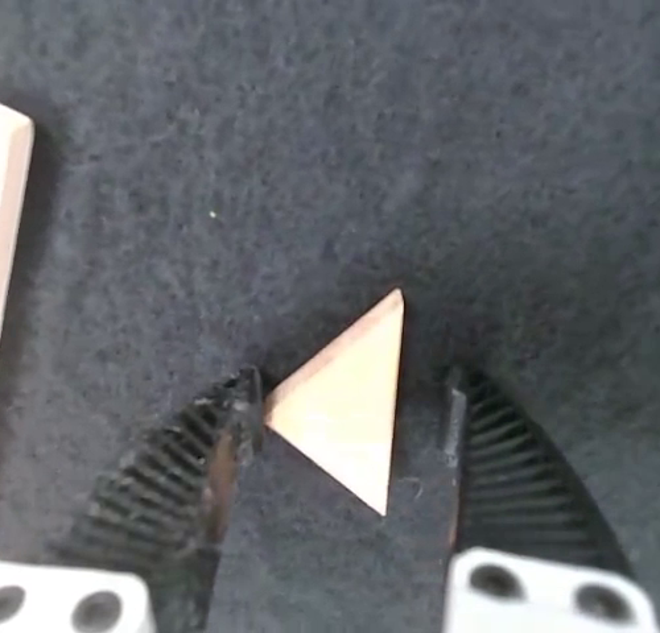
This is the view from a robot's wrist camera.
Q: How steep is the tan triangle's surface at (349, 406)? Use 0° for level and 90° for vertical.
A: 7 degrees
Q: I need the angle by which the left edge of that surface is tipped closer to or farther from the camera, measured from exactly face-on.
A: 0 degrees
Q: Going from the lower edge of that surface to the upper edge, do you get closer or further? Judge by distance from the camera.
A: closer
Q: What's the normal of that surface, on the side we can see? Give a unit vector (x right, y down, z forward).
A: (-0.02, 0.40, -0.92)
